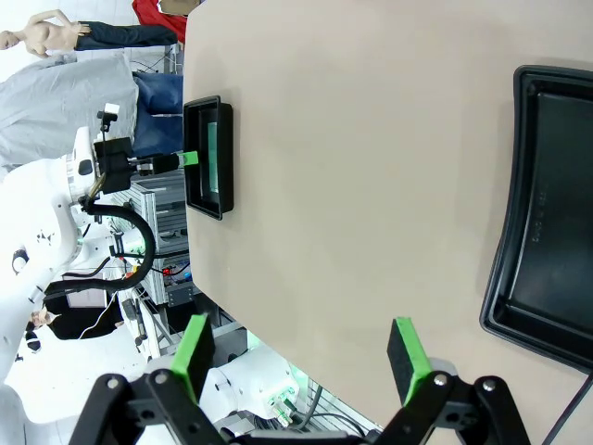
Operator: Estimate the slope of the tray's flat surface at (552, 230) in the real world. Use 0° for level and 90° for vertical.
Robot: 2 degrees
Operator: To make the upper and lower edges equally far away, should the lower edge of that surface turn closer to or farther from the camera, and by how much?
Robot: turn it 10 degrees closer to the camera
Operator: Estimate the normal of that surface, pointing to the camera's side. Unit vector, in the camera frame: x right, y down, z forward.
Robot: (-0.74, 0.16, -0.66)
